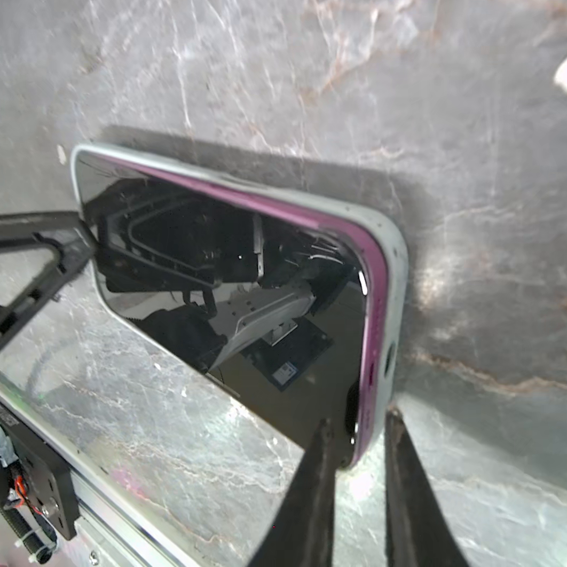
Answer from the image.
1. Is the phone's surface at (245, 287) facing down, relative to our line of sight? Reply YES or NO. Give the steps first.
Normal (right, down, forward): [-0.65, 0.36, -0.67]
Result: YES
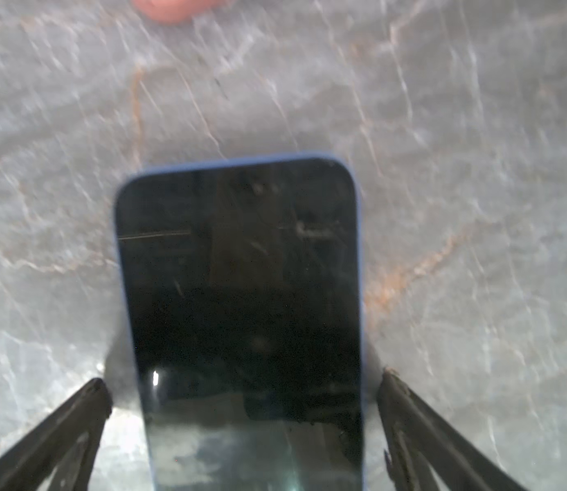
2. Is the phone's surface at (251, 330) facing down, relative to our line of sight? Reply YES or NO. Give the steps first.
Normal (right, down, forward): [0.13, 0.20, -0.97]
Result: YES
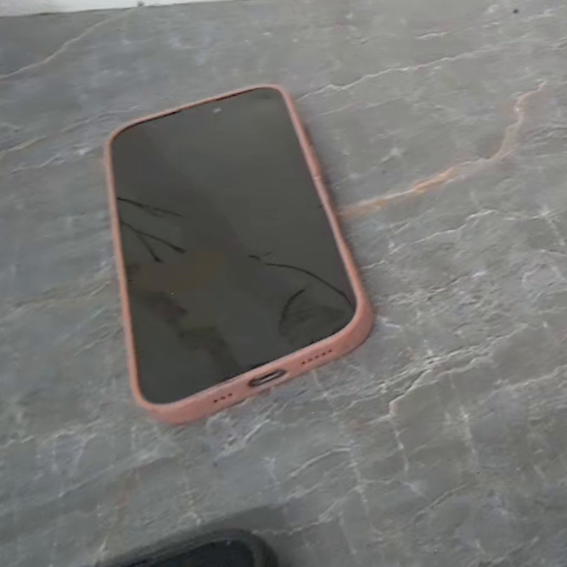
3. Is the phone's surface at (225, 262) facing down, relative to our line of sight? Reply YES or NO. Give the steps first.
Normal (right, down, forward): [-0.41, -0.60, -0.69]
Result: NO
